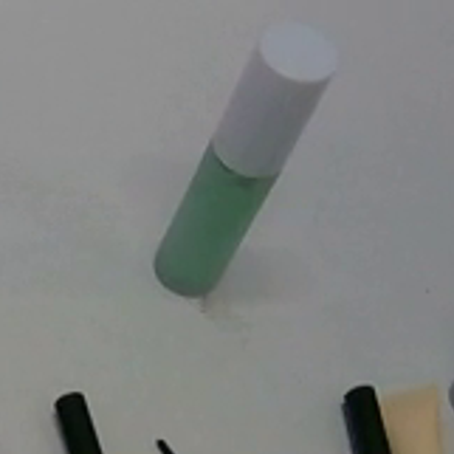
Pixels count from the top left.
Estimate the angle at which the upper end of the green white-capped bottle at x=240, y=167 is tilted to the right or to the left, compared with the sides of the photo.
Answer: 28 deg to the right
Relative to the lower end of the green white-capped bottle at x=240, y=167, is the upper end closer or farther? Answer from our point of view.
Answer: Closer
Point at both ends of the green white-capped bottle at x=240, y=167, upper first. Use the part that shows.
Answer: x=313, y=29 and x=175, y=291
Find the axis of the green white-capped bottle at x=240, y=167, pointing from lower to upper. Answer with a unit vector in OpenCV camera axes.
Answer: [0.35, -0.66, -0.67]
